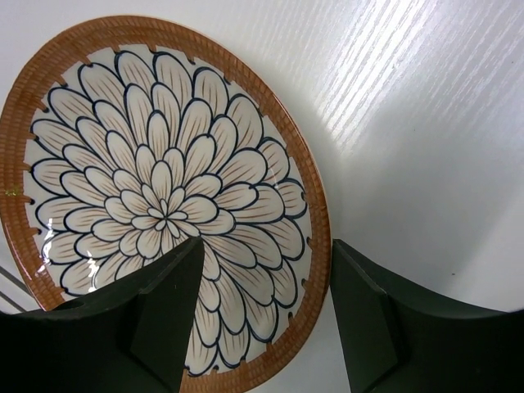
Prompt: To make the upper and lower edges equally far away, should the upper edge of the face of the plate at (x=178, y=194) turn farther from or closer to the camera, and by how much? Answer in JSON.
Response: {"turn": "farther", "degrees": 16}

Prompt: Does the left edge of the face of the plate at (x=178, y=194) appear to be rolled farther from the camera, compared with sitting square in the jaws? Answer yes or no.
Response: yes

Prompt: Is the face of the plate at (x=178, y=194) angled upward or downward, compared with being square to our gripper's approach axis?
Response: up

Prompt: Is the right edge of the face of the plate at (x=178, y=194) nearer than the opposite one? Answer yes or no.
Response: yes

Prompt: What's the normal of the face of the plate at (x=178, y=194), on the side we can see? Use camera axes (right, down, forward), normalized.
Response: [-0.34, 0.23, -0.91]

